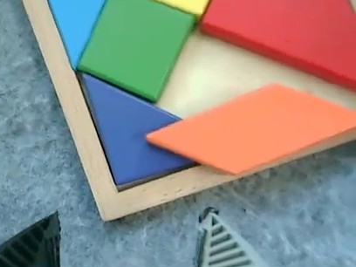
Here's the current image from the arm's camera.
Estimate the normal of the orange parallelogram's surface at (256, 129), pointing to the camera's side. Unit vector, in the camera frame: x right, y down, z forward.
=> [0.04, -0.16, -0.99]
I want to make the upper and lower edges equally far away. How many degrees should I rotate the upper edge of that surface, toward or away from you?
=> turn it toward me by 10 deg
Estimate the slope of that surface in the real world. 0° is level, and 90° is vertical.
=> 3 deg
